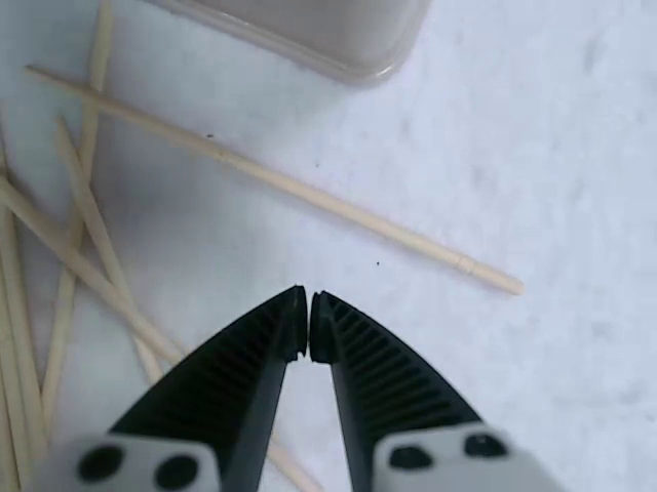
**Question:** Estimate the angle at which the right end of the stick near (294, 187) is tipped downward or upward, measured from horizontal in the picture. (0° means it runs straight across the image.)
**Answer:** Downward by 24 deg.

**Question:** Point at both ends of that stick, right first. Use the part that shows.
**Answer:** (523, 289) and (26, 68)

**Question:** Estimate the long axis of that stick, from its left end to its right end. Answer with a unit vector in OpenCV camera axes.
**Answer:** x=0.91, y=0.41, z=-0.04

